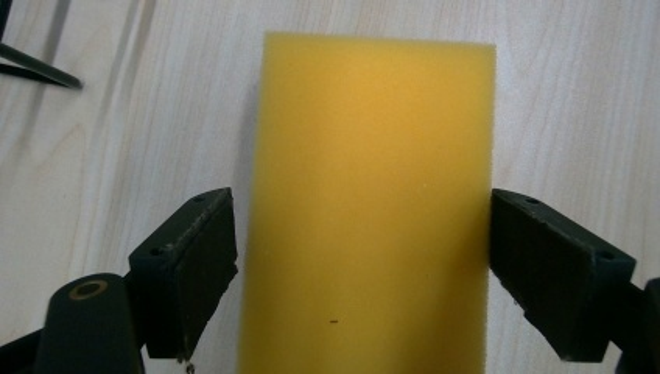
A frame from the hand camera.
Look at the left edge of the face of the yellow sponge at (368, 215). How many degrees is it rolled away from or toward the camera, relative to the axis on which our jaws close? 0°
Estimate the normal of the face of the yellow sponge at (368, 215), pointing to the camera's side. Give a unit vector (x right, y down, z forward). (-0.01, -0.08, -1.00)
